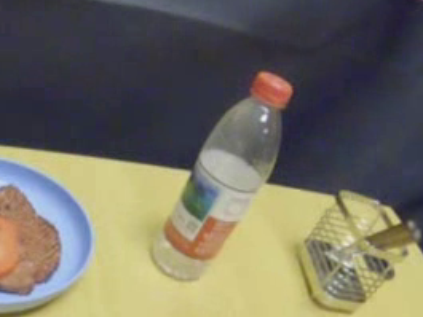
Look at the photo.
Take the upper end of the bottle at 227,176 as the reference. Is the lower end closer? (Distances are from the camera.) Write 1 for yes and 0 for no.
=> 0
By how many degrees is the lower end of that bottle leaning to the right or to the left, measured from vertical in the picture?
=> 27° to the left.
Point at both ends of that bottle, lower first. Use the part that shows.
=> 170,276 and 273,73
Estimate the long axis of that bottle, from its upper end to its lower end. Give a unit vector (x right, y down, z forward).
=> [-0.40, 0.86, 0.32]
